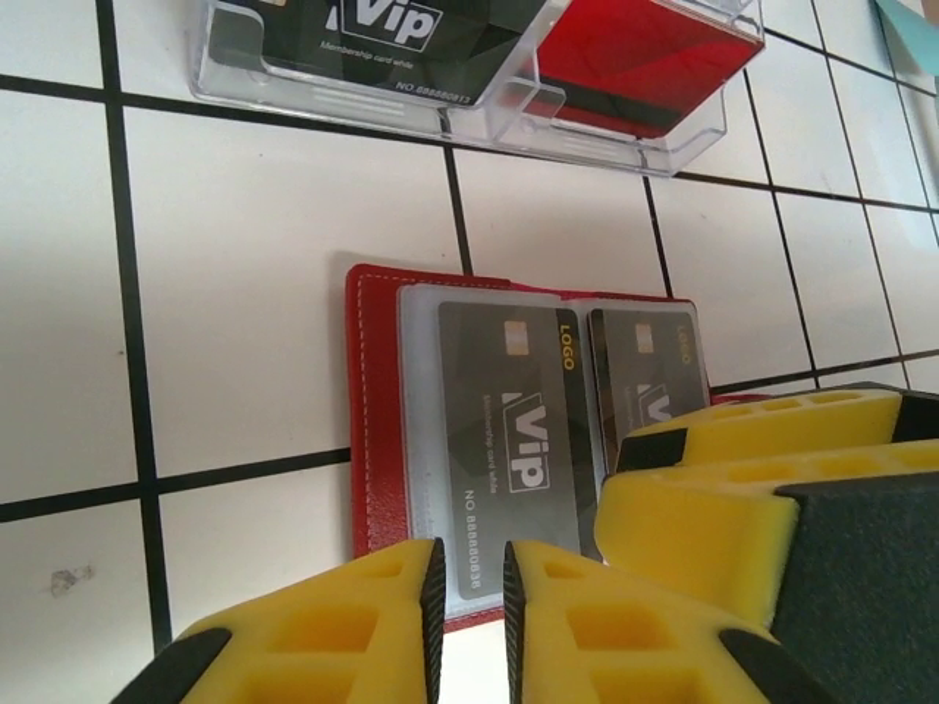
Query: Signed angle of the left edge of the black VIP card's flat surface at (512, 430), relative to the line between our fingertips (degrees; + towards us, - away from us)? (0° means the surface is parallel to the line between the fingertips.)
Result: 28
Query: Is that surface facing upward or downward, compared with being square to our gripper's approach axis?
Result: upward
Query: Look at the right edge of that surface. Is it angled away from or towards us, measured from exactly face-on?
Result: away from us
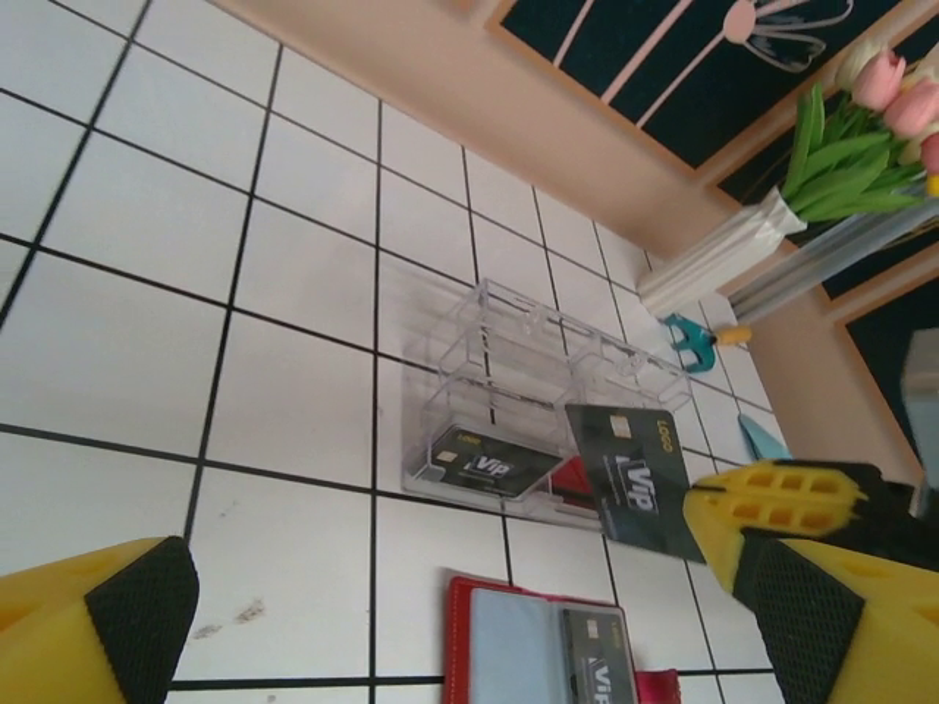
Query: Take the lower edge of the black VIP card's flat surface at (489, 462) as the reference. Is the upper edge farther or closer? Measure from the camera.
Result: closer
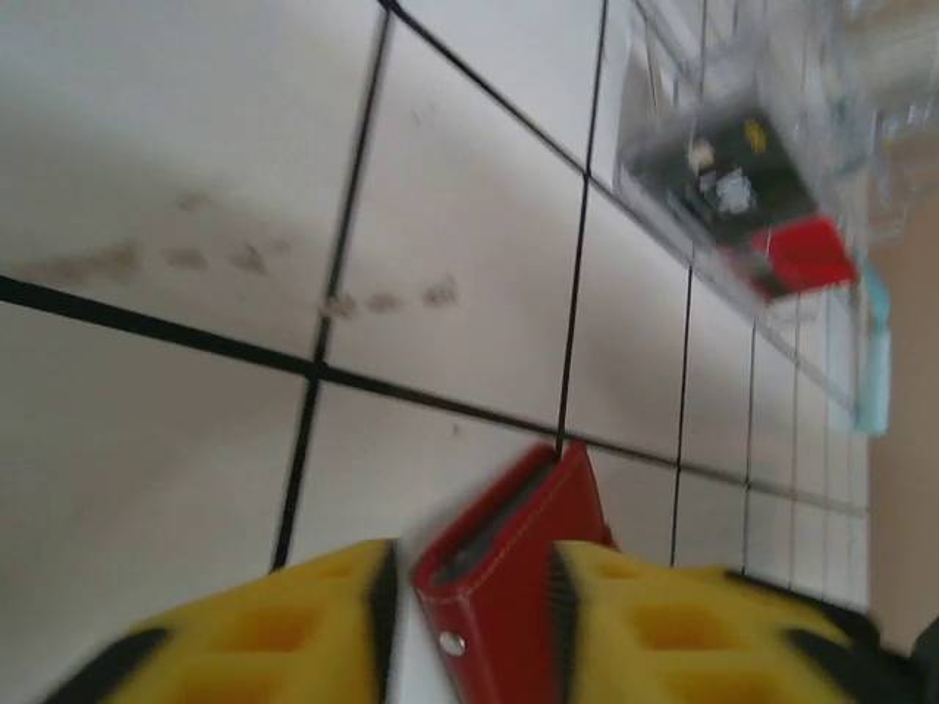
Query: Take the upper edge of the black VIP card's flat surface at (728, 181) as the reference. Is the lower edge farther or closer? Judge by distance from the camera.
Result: farther
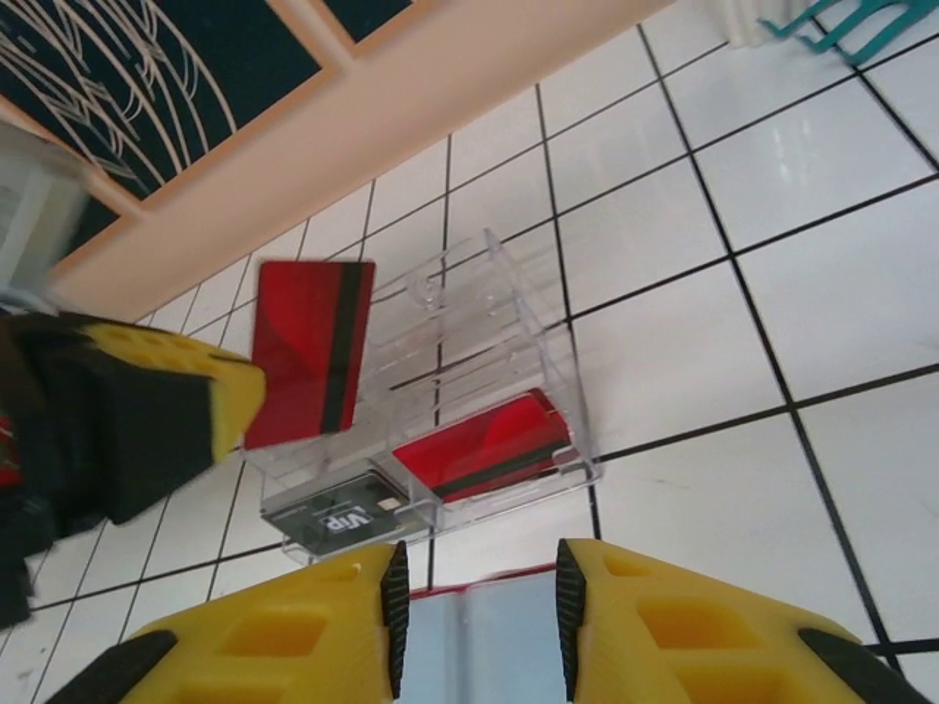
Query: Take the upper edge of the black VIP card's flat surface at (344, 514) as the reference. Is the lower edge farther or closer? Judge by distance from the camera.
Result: farther
